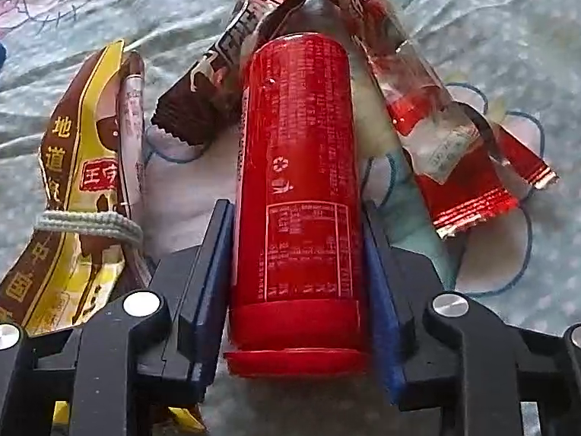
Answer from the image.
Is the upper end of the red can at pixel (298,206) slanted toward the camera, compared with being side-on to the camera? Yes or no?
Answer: no
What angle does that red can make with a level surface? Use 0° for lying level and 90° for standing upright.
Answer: 1 deg
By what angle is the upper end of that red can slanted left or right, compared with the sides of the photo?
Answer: 0 deg
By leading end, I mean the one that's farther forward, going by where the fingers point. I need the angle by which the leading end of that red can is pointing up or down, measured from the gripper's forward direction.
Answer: up by 40 deg
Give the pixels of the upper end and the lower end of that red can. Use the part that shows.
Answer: (298,33) and (297,377)
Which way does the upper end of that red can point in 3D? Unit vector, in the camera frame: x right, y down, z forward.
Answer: x=0.01, y=-0.93, z=0.36
